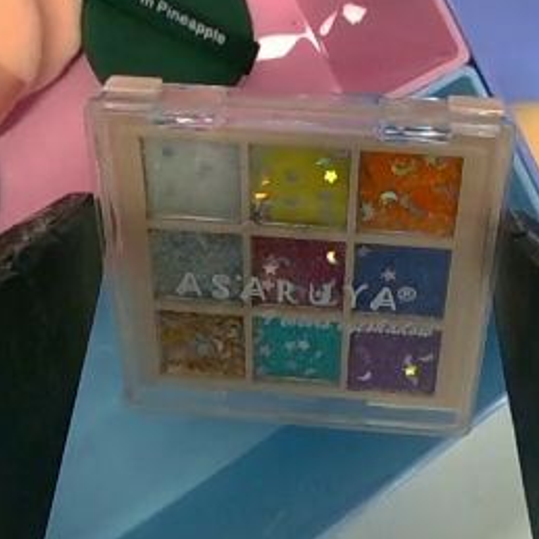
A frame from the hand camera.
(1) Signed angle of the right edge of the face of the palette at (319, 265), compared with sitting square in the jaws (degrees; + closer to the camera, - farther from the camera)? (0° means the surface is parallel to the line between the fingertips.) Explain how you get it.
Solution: Normal (right, down, forward): (-0.11, 0.53, -0.84)
Line between the fingertips: (1.00, 0.01, -0.08)
Result: 2
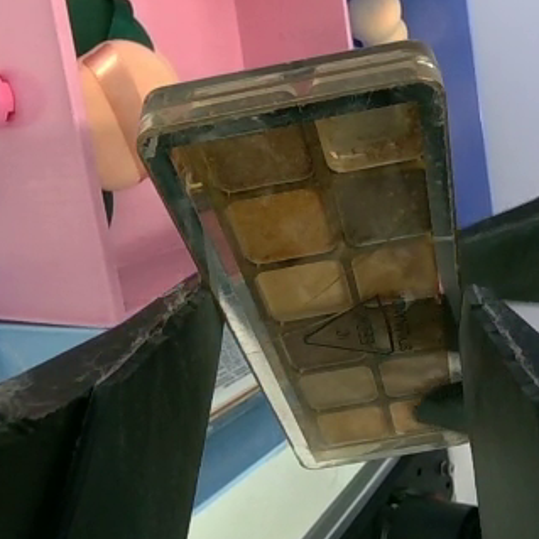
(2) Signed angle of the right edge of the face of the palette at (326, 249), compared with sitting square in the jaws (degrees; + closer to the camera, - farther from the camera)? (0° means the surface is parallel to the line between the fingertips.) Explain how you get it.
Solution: Normal (right, down, forward): (-0.06, 0.73, -0.68)
Line between the fingertips: (0.99, 0.01, -0.15)
Result: -3
